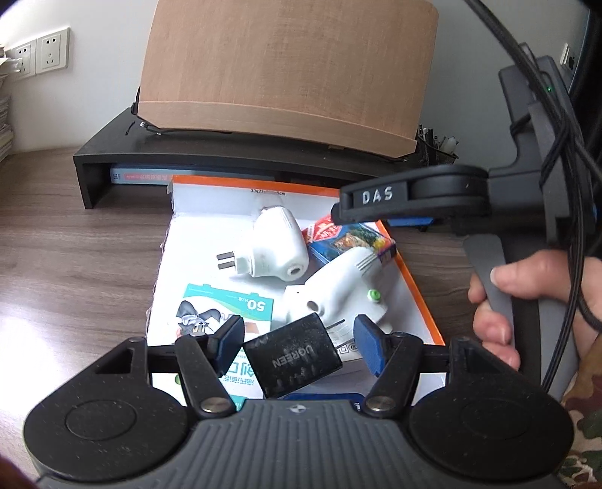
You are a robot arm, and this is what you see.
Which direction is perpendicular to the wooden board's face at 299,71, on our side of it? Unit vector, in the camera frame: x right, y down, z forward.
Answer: [0.20, 0.46, -0.86]
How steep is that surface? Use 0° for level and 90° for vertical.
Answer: 75 degrees
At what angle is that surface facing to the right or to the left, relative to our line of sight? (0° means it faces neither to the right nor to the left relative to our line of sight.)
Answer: right by 12 degrees
